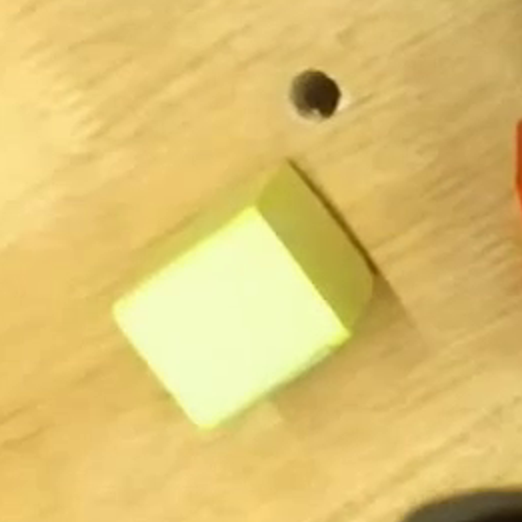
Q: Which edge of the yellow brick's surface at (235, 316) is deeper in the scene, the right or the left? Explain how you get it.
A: Normal (right, down, forward): (-0.33, 0.20, -0.92)
Result: Left
